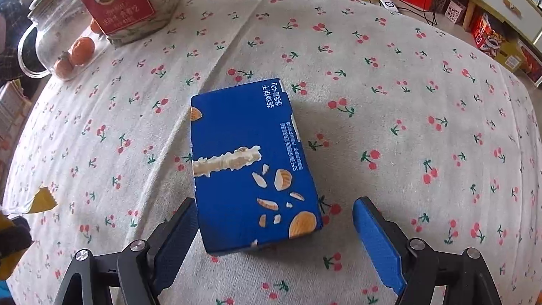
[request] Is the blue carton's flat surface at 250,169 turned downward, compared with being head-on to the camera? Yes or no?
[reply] No
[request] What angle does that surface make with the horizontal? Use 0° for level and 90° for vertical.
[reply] 3°
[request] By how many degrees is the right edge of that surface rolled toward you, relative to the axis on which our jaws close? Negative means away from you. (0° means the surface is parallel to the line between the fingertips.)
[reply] 1
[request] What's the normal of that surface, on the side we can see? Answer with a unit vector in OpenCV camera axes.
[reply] x=-0.04, y=-0.36, z=-0.93
